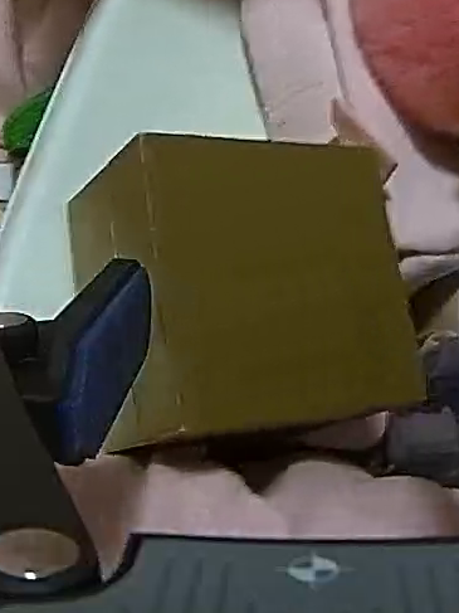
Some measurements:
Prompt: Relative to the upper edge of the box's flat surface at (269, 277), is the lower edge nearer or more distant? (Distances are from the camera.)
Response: nearer

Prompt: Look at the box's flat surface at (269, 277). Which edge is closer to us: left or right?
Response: the left edge

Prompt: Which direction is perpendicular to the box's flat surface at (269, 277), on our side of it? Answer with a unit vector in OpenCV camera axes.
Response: (0.45, -0.17, -0.88)

